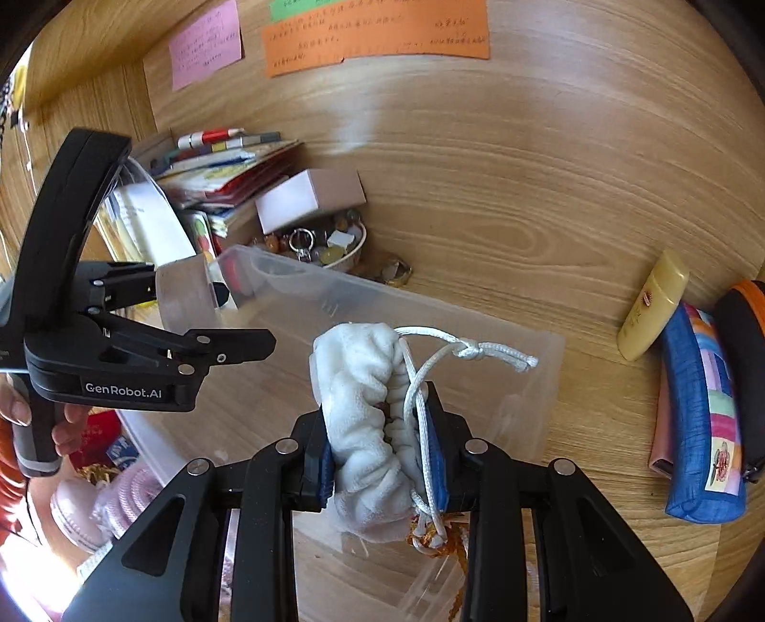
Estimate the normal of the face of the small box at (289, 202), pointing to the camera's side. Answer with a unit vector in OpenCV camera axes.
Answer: [-0.45, 0.43, -0.78]
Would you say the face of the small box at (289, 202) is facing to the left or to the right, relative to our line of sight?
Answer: To the left.
